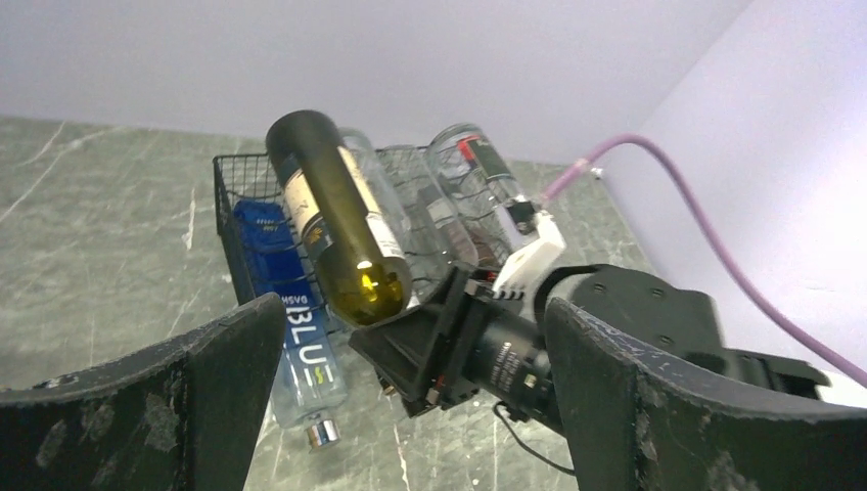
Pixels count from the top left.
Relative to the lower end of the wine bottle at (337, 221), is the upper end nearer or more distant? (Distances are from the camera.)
More distant
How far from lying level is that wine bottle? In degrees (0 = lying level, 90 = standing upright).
4°
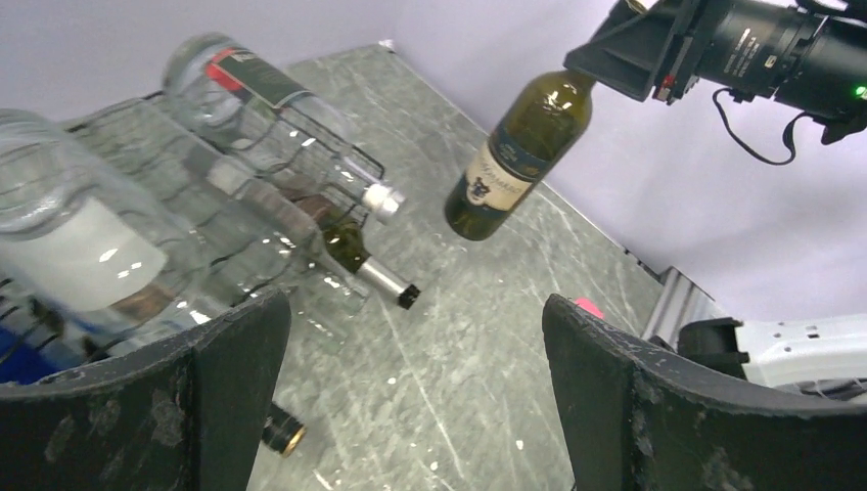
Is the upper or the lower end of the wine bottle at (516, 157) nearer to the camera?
The upper end
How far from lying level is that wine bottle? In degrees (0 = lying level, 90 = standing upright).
86°
